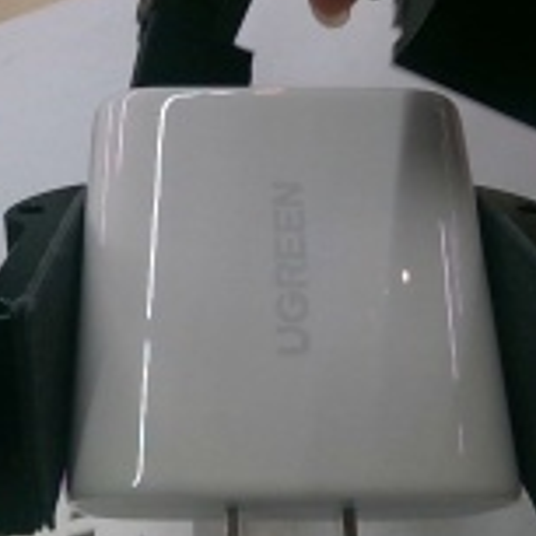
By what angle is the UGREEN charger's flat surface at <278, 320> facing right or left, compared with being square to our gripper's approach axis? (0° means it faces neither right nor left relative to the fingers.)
4 degrees left

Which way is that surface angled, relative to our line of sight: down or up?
up

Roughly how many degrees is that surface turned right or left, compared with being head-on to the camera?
2 degrees right

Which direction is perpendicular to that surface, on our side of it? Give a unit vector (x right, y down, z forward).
x=0.03, y=-0.37, z=-0.93

